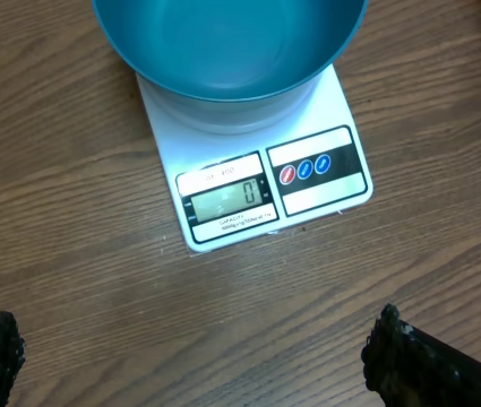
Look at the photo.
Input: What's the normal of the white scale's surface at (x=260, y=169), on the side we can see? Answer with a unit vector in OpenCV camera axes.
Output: [0.11, -0.03, -0.99]
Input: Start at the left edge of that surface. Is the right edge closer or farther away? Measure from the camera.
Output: Farther away
